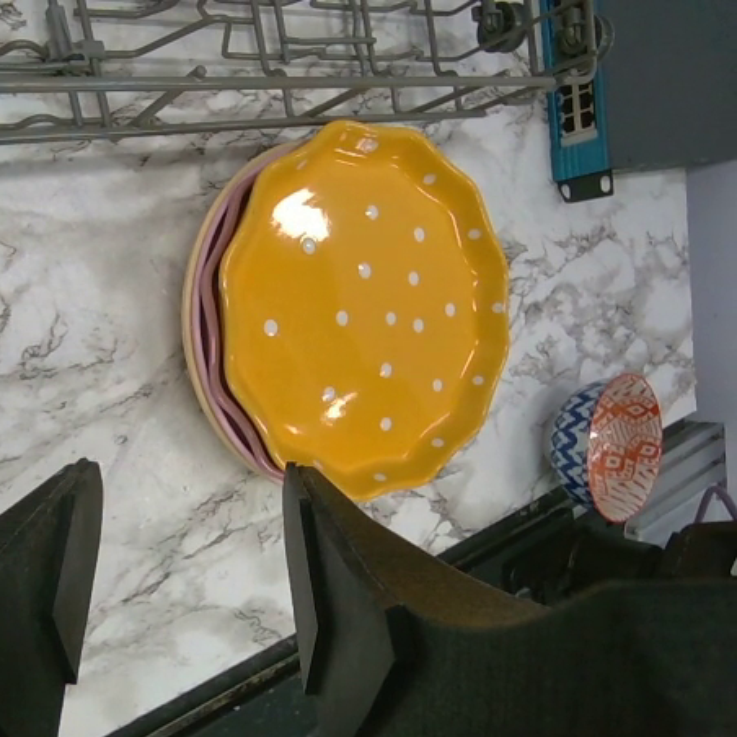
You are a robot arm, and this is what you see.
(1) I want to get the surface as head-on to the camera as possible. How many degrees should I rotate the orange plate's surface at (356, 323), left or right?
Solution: turn it left by 40°
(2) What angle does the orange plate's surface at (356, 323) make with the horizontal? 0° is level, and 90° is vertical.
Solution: 4°
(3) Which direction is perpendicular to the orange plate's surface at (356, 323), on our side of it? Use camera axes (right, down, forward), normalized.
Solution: [0.66, 0.05, -0.75]
